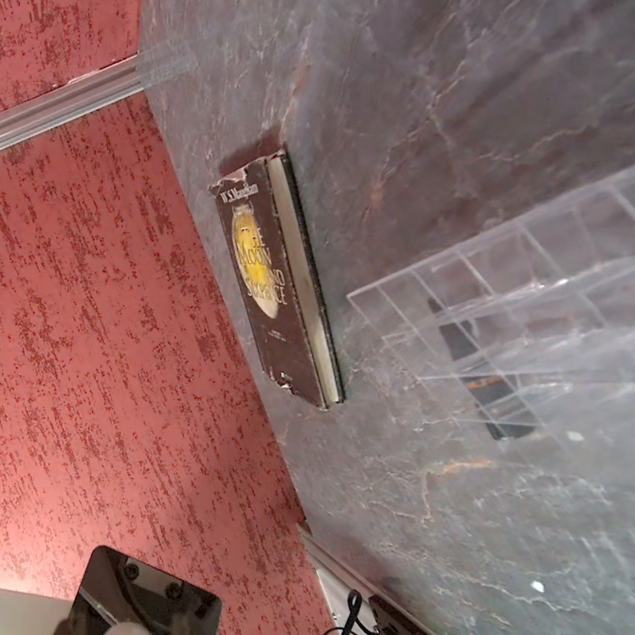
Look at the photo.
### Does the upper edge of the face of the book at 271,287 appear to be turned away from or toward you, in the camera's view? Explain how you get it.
Normal (right, down, forward): x=-0.85, y=0.35, z=-0.40
Result: toward

